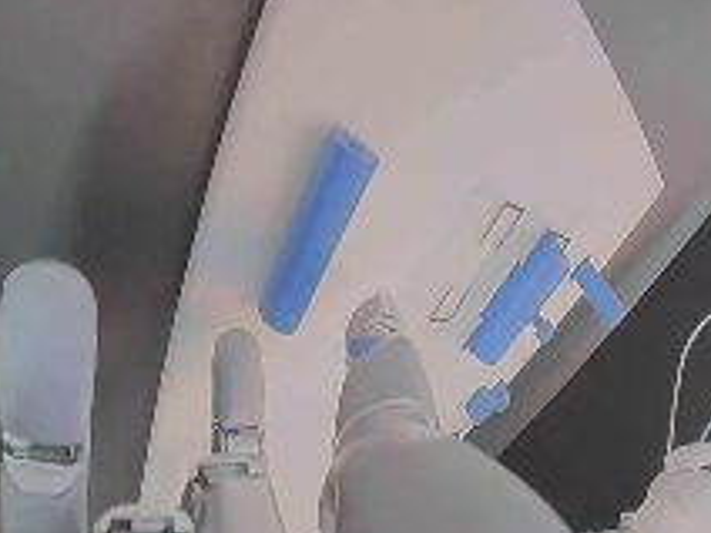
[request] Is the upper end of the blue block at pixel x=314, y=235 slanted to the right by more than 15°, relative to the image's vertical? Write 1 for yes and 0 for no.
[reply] 1
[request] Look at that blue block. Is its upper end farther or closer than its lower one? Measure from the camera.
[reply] Closer
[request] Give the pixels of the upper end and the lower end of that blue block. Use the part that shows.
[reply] x=357, y=140 and x=273, y=329
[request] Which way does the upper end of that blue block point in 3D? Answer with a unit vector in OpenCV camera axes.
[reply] x=0.49, y=-0.77, z=-0.42
